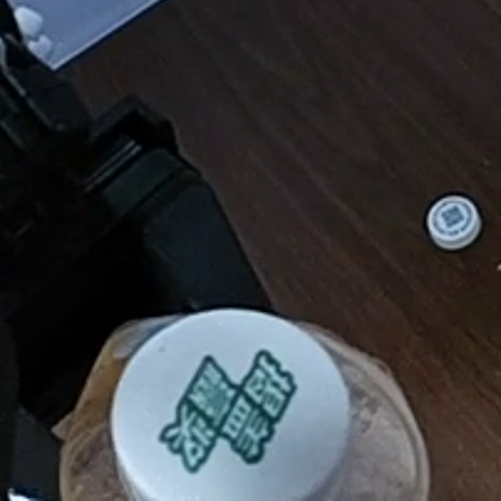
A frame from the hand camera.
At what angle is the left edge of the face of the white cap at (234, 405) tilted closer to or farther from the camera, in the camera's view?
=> 3 degrees farther from the camera
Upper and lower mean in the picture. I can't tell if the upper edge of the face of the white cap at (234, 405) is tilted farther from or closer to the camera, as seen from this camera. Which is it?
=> farther from the camera
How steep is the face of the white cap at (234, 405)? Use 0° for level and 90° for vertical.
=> 19 degrees
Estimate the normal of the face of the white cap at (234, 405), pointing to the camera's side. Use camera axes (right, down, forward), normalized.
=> (-0.04, -0.35, -0.93)
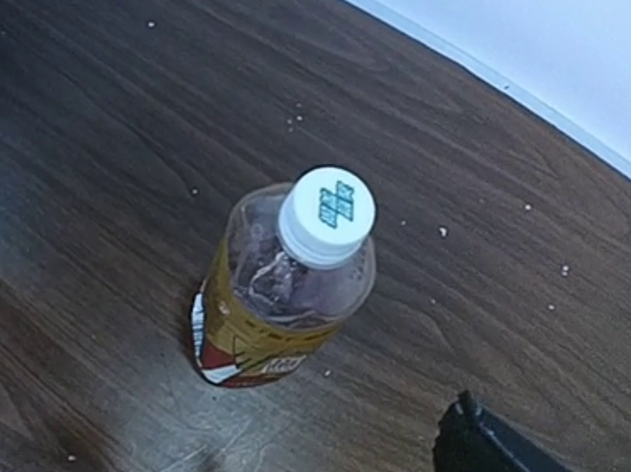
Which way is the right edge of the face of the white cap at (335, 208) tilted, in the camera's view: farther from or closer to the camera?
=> farther from the camera
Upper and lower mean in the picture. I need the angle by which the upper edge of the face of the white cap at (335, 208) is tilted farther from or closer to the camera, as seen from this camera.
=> 26 degrees farther from the camera
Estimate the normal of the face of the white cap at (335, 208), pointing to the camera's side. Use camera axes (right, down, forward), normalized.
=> (0.26, -0.37, -0.89)
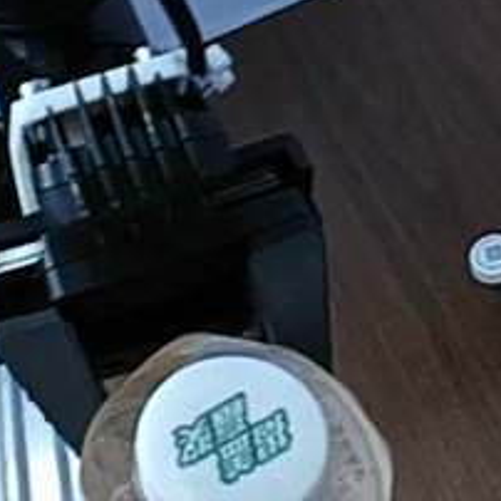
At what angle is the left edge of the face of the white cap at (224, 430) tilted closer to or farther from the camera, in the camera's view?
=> 0 degrees
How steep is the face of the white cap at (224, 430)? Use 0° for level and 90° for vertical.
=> 28 degrees
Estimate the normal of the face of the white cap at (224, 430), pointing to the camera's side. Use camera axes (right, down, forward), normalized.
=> (0.03, -0.23, -0.97)
